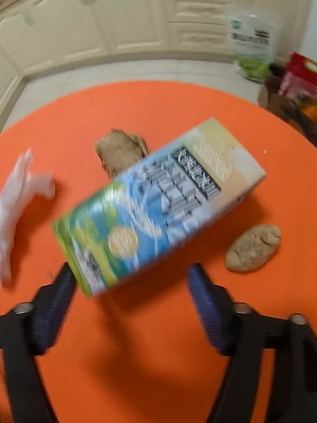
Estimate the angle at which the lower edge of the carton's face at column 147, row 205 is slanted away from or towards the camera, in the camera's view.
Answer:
Towards the camera by 17°.
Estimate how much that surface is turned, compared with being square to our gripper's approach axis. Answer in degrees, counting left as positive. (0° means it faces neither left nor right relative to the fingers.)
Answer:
14
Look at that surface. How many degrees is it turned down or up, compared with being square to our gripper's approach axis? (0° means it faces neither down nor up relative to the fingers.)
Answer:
Up by 29°.
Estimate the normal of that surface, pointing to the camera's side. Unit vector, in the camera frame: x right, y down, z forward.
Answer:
(-0.09, -0.25, -0.96)
